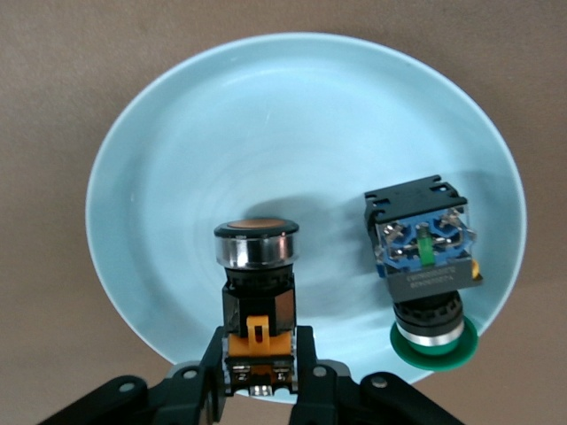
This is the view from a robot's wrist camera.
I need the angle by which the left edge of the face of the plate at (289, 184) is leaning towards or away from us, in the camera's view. 5° away from us.
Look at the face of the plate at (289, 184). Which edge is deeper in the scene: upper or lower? The lower edge.
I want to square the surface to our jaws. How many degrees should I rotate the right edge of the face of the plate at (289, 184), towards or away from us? Turn it 5° away from us.
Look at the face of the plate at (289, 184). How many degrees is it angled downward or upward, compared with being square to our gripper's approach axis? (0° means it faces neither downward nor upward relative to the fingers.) 23° downward.
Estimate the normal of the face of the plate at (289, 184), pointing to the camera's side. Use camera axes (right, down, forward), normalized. x=-0.09, y=0.46, z=-0.88
